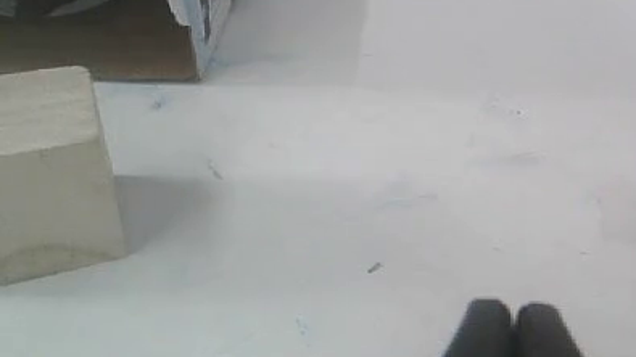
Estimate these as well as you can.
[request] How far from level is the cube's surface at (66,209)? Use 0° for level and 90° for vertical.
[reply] 89°
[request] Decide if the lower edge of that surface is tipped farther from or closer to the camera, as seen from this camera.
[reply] Farther from the camera
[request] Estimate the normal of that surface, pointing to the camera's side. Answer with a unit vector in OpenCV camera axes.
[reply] [0.28, 0.57, -0.78]
